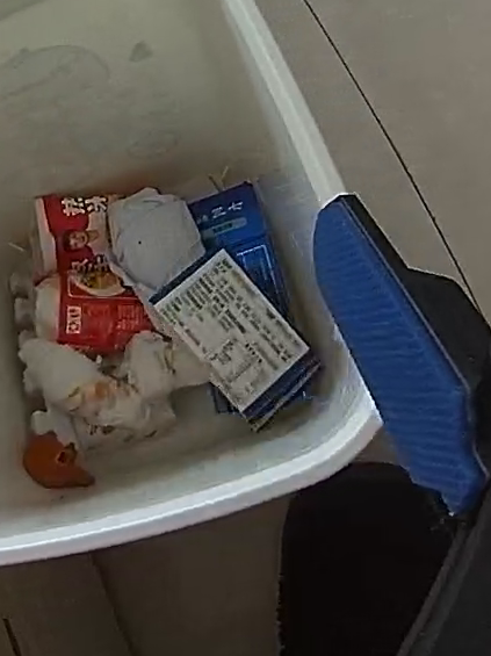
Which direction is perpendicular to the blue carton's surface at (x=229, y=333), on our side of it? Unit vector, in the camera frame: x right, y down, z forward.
(0.13, 0.12, -0.98)
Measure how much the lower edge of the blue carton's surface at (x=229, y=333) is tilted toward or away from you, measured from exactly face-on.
away by 7°
